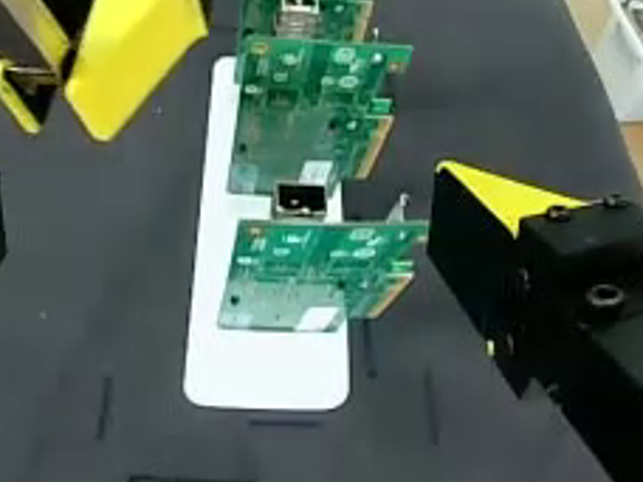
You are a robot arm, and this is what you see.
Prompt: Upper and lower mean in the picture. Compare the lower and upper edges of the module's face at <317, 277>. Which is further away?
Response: Lower.

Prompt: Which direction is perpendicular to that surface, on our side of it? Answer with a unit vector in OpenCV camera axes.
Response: [0.06, 0.90, -0.42]

